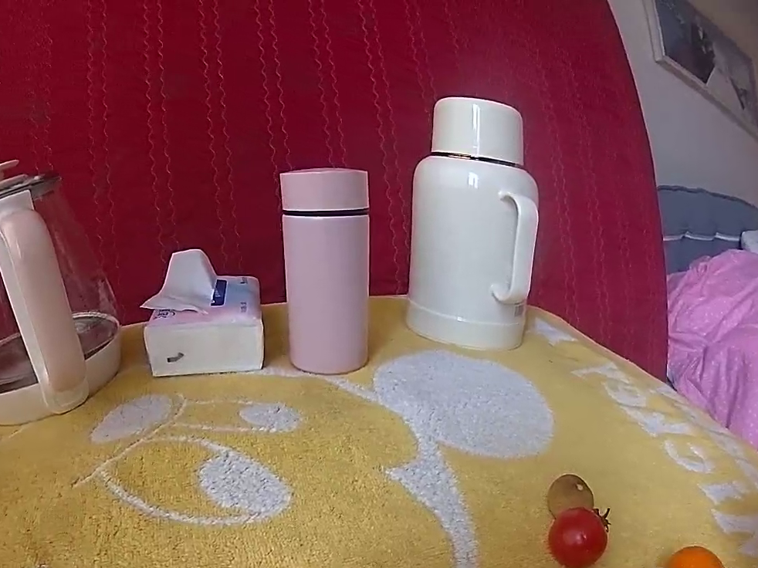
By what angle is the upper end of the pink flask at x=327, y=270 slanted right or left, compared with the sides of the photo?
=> left by 1°
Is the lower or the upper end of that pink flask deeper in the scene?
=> the lower end
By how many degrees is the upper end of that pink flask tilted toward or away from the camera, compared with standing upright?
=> 0°
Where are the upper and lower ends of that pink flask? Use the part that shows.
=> x=324, y=168 and x=329, y=373
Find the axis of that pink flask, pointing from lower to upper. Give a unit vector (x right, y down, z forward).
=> [0.04, -0.97, -0.25]
